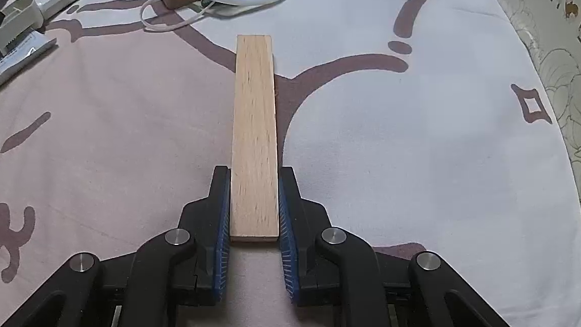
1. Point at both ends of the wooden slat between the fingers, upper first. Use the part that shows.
<256, 35> and <253, 245>
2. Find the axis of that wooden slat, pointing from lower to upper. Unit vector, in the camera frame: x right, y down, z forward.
x=-0.05, y=-0.89, z=0.45
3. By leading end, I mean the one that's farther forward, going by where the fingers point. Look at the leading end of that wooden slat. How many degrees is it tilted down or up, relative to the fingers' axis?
up by 36 degrees
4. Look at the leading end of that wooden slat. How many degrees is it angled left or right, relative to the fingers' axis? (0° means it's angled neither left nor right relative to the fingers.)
right by 1 degree
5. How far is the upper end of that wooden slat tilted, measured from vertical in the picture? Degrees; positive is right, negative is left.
1
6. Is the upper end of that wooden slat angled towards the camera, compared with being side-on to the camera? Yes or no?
no
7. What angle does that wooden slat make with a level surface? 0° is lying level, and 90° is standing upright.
2 degrees
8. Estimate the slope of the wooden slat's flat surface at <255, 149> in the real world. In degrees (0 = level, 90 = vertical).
4 degrees
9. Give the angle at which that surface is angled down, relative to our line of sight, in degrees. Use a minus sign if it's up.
-29
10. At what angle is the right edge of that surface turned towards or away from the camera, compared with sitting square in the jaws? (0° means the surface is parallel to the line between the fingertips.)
towards the camera by 2 degrees
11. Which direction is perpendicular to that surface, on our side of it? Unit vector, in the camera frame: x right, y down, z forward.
x=0.08, y=-0.45, z=-0.89
